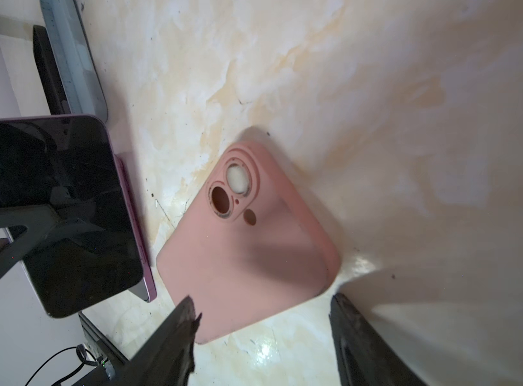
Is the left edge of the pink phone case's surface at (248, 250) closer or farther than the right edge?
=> Farther.
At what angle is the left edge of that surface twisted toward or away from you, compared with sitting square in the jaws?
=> Away by 37°.
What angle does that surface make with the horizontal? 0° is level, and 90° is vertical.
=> 1°.
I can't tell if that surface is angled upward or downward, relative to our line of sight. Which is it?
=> Down.
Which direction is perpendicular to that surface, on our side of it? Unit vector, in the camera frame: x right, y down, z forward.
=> [-0.60, 0.25, -0.76]
